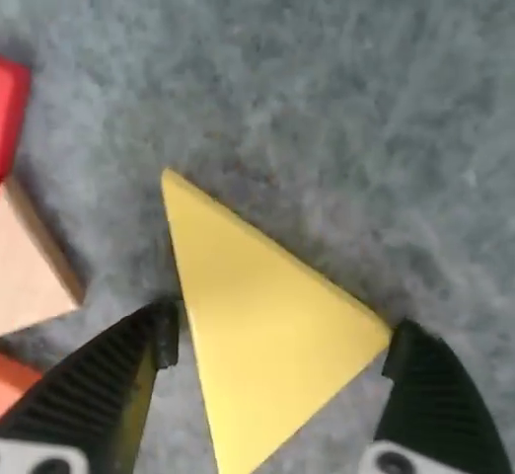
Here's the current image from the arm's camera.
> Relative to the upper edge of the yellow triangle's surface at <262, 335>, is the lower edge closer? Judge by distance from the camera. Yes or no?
No
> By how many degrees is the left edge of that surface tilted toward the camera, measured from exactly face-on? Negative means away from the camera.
4
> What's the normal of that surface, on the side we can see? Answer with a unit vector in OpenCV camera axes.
(0.05, 0.39, -0.92)
